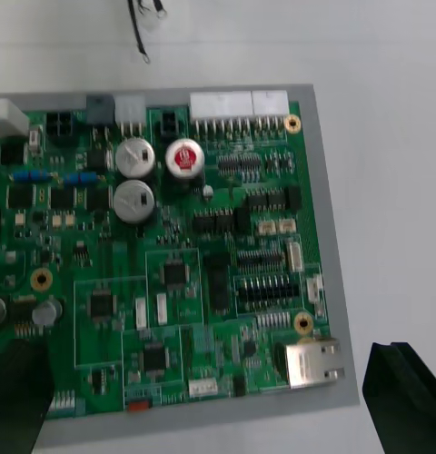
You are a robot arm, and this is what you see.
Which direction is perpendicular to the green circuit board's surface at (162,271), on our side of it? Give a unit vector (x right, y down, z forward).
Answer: x=0.08, y=-0.04, z=-1.00
